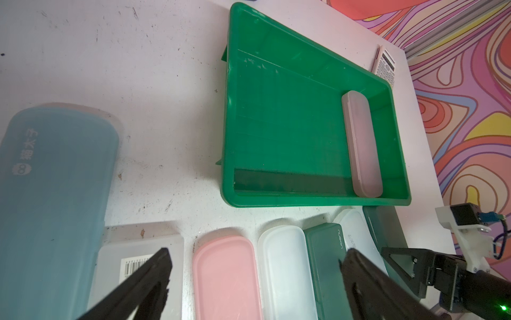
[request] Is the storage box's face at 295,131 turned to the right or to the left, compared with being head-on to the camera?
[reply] right
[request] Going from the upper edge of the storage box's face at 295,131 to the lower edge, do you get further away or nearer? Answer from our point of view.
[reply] nearer
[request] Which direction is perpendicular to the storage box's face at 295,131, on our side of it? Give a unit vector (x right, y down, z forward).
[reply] x=0.44, y=-0.19, z=-0.88
